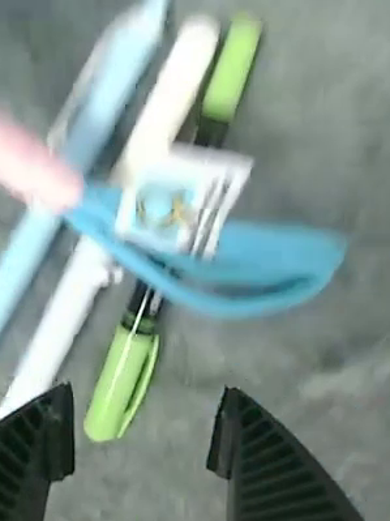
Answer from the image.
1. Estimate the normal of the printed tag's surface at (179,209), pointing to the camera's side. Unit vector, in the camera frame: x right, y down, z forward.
(0.30, -0.12, -0.95)
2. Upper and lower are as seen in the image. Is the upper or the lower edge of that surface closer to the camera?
The lower edge.
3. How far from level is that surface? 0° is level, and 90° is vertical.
19 degrees.
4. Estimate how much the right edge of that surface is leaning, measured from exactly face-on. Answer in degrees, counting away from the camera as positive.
16
